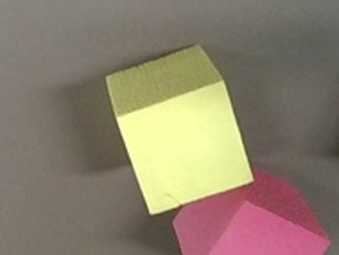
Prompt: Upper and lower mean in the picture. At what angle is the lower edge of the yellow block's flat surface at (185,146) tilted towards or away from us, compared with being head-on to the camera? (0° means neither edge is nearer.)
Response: 26° away

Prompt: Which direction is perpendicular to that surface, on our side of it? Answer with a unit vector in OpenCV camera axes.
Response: [0.17, 0.41, -0.90]

